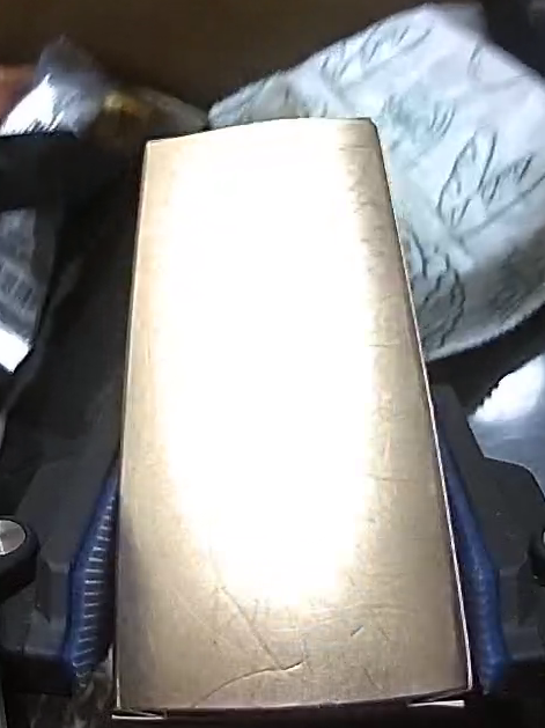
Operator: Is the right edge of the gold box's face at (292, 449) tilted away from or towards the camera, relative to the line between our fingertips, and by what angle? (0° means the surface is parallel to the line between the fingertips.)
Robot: towards by 5 degrees
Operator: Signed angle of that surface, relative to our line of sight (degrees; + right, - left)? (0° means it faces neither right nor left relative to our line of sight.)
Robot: -4
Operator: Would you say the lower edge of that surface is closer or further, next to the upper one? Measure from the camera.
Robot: closer
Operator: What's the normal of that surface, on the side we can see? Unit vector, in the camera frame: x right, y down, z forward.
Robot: [-0.09, -0.45, -0.89]
